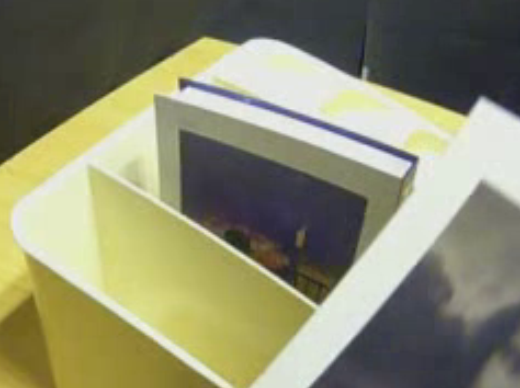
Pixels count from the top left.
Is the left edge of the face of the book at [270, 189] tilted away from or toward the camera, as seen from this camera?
Away
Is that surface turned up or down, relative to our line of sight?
Down
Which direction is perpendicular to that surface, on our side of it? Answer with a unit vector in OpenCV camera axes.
x=-0.51, y=0.45, z=-0.73
